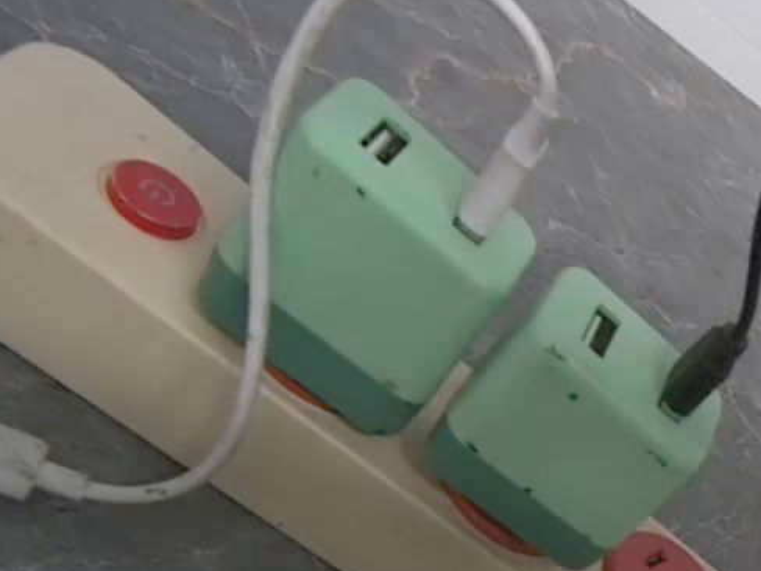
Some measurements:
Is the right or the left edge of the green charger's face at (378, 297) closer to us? Right.
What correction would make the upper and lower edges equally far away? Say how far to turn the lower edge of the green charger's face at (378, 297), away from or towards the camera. Turn it towards the camera by 30°.
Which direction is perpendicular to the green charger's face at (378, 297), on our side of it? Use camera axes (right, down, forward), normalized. (-0.36, 0.45, -0.81)
